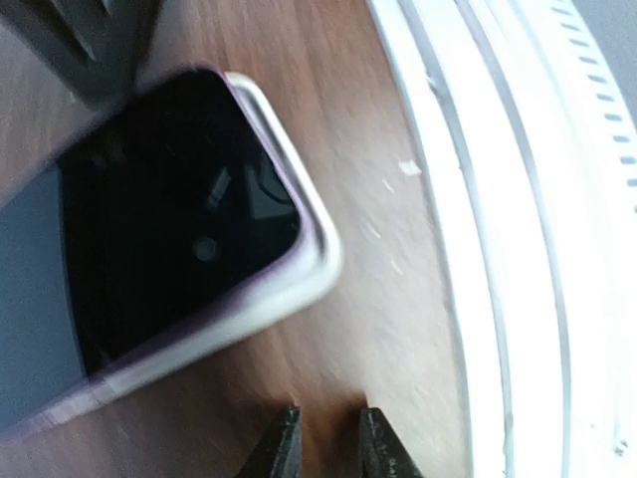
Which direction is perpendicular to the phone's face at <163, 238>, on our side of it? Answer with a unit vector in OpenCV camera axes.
x=-0.02, y=-0.12, z=-0.99
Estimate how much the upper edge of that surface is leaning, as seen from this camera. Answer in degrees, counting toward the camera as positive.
-8
